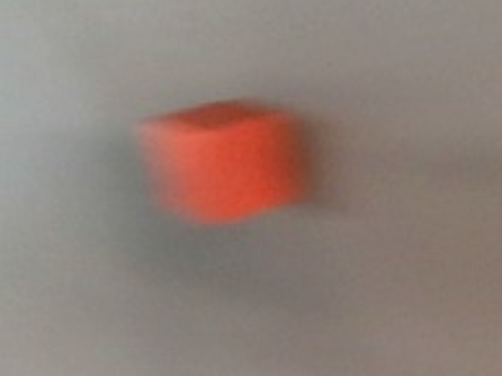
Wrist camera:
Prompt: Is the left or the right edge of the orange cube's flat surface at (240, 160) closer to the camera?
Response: Left.

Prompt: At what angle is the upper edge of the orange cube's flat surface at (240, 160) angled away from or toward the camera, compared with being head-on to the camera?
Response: 8 deg toward.

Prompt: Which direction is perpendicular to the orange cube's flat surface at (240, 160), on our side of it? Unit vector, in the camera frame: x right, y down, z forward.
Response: x=0.55, y=0.14, z=-0.82

